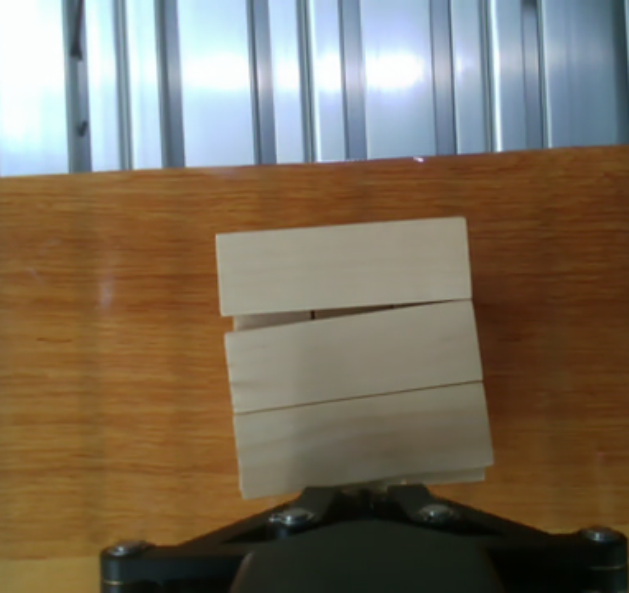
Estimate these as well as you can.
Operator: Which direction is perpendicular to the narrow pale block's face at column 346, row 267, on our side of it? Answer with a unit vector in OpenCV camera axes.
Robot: (-0.05, 0.03, -1.00)
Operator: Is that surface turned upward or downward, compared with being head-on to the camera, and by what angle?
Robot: 0 deg
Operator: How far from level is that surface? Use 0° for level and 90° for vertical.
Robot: 4 deg
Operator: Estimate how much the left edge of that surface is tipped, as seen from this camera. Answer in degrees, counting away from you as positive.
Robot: 1
